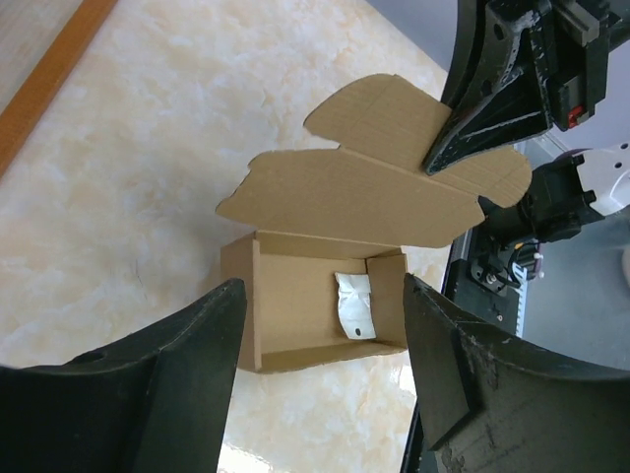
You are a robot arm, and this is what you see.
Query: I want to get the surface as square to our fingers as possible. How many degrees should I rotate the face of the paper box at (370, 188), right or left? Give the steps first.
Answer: Normal (right, down, forward): (0.35, 0.75, -0.55)
Fingers: (0.02, -0.76, 0.65)
Result: Turn it left by 22°.
